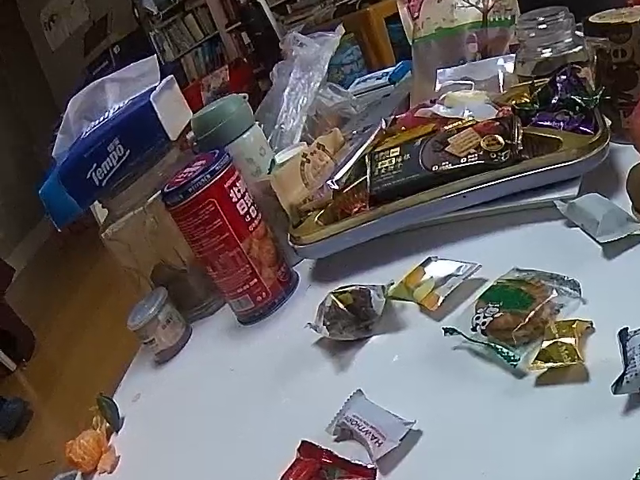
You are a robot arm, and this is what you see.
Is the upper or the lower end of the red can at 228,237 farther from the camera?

Lower.

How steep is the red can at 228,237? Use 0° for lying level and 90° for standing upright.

88 deg.

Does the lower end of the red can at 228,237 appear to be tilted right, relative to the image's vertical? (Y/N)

Y

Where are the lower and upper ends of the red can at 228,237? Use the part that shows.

273,311 and 187,163

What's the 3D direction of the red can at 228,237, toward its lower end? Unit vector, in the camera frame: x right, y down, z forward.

(0.46, 0.80, 0.37)

